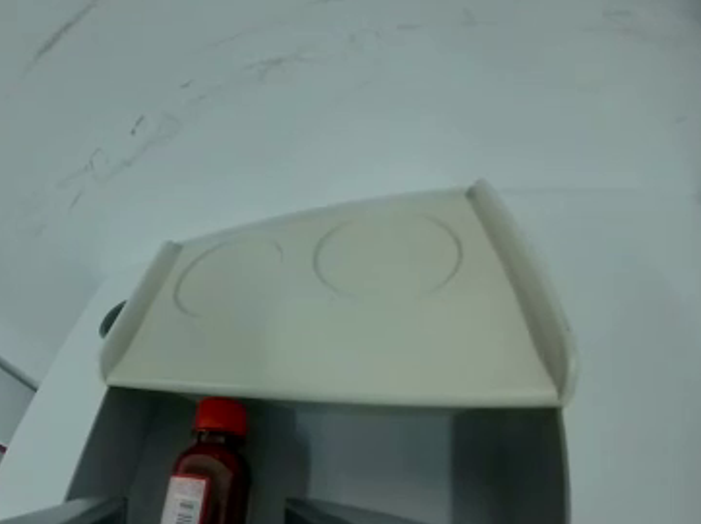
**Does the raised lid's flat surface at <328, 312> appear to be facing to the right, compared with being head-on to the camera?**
No

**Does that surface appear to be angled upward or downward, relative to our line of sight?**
Up

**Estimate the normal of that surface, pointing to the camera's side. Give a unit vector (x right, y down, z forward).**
(-0.14, -0.75, -0.64)

